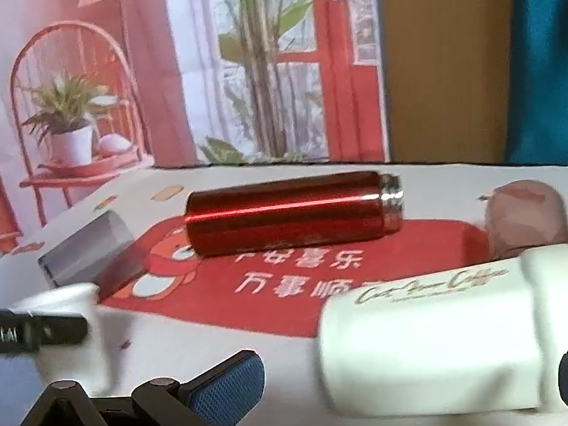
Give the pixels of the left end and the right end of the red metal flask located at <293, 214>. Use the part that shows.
<185, 228> and <403, 202>
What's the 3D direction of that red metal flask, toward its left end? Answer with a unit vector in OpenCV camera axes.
[-0.97, 0.11, 0.22]
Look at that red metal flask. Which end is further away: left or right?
left
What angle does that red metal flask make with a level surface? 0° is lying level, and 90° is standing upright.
0 deg
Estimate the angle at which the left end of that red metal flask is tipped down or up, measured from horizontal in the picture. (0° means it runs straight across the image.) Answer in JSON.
{"direction": "down", "degrees": 7}
